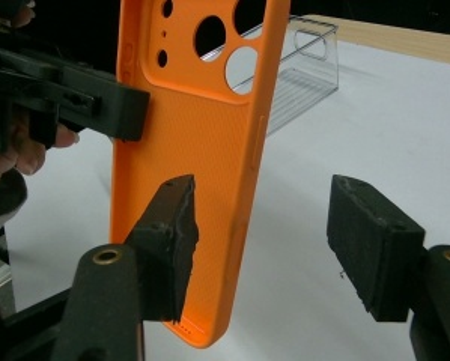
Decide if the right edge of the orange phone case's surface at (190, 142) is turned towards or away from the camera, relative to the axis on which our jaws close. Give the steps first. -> Normal (right, down, forward): x=-0.56, y=0.14, z=-0.82
Line between the fingertips: x=1.00, y=0.01, z=-0.02
Result: towards
